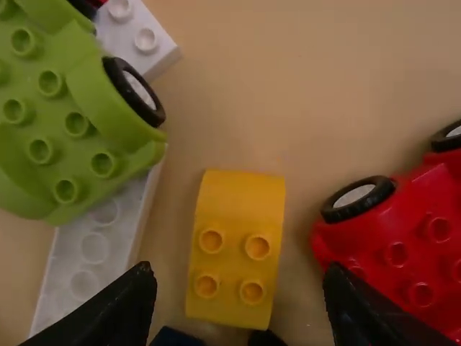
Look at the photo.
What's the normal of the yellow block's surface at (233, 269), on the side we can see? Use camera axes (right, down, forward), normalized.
x=-0.12, y=0.03, z=-0.99
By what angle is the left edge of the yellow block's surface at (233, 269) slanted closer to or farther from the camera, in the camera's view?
7 degrees farther from the camera
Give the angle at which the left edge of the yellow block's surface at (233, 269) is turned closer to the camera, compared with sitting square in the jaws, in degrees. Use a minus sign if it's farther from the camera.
-6
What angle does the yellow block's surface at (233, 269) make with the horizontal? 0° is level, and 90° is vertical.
2 degrees
